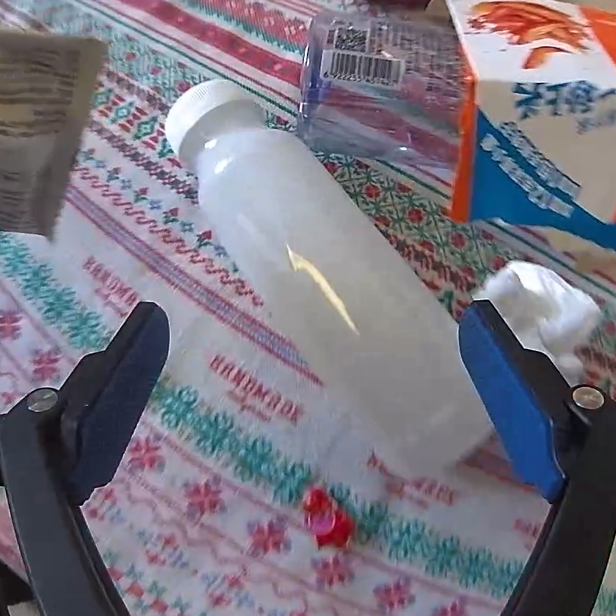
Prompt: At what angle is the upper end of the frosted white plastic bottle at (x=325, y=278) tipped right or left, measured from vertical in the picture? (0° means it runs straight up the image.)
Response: Left by 35°.

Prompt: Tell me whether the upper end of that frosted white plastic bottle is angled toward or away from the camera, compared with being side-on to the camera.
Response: Away.

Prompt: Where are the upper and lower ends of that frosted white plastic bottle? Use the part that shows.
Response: (x=196, y=85) and (x=459, y=465)

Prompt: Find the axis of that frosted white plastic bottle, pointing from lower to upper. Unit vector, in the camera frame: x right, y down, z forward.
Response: [-0.54, -0.82, 0.18]

